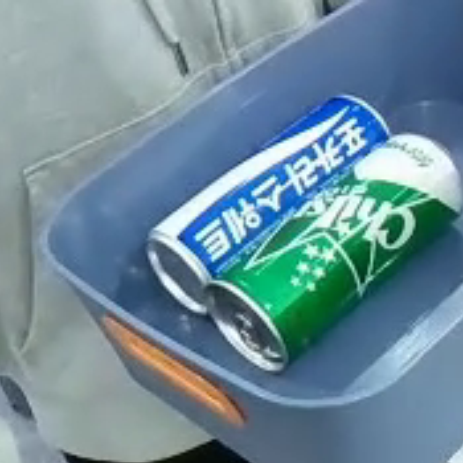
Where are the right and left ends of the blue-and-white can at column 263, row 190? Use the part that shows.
column 374, row 107 and column 155, row 277
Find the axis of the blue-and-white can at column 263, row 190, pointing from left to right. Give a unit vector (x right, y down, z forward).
(0.70, -0.58, 0.41)
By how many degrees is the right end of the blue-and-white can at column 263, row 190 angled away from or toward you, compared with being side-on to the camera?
27° away
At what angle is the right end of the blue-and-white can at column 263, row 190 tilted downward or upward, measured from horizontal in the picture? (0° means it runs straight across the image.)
38° up
